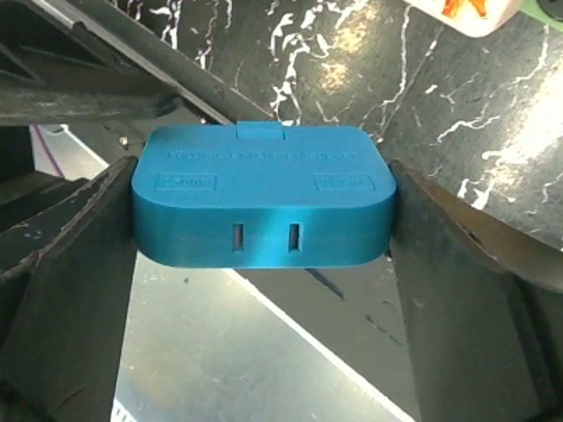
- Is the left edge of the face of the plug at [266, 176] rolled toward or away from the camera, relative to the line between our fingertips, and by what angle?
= toward by 3°
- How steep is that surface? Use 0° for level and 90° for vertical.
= 86°
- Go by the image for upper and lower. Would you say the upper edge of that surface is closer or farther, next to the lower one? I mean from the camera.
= farther
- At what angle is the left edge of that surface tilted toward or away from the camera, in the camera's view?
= toward by 4°
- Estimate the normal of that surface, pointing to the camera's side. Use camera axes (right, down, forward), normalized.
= (0.06, -0.80, -0.60)
